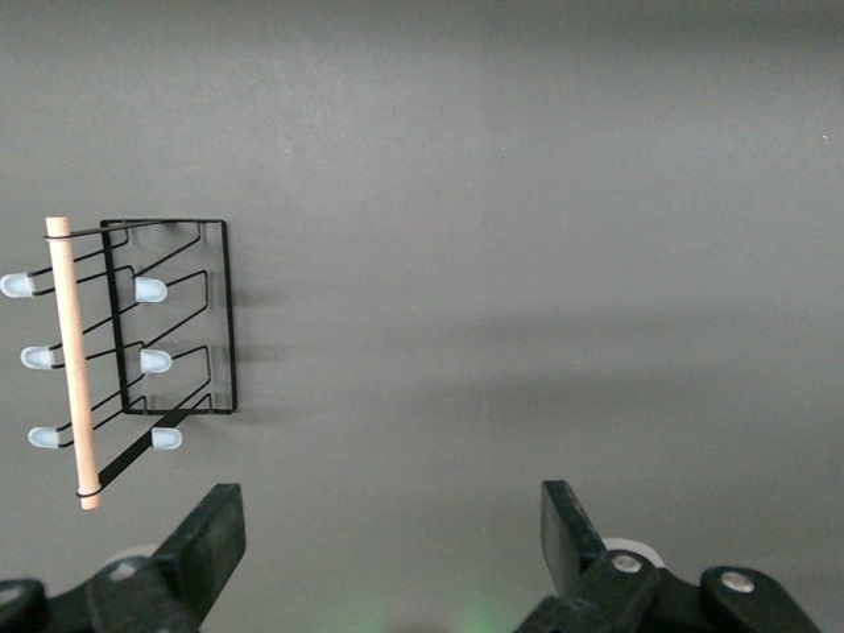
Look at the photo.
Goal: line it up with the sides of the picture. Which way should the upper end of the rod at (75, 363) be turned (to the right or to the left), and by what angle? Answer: turn it 7° right
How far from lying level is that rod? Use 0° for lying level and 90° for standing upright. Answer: 5°
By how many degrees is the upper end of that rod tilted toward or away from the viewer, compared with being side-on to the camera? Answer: 11° toward
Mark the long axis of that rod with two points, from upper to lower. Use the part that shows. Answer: (57, 218) and (94, 508)
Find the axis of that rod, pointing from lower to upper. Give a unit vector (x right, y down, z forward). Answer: [-0.02, -0.99, -0.14]
